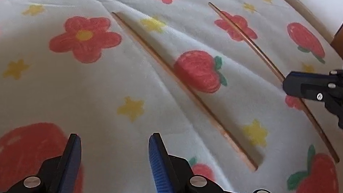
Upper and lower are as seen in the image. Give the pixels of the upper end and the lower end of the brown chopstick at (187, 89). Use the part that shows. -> (111, 13) and (255, 170)
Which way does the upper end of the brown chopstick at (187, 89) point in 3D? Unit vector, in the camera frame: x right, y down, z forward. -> [-0.63, -0.72, 0.29]
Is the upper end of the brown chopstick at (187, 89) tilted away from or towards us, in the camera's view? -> away from us
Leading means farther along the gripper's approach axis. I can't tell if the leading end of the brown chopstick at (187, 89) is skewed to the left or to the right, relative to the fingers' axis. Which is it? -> to the left
